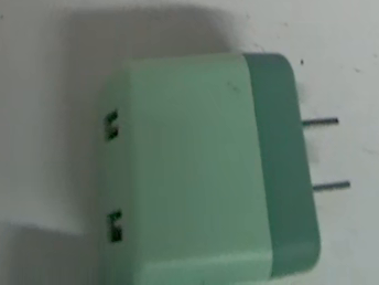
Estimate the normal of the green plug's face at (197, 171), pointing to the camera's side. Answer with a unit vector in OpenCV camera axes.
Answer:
(0.32, -0.13, -0.94)
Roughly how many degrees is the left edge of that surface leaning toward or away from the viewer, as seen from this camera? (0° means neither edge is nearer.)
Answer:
20° toward the viewer
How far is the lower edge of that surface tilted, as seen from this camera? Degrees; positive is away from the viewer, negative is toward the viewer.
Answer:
-7
